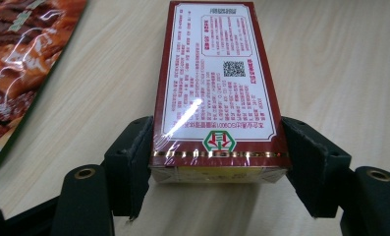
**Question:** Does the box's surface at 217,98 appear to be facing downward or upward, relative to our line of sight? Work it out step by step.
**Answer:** Normal (right, down, forward): [-0.01, -0.52, -0.86]
Result: up

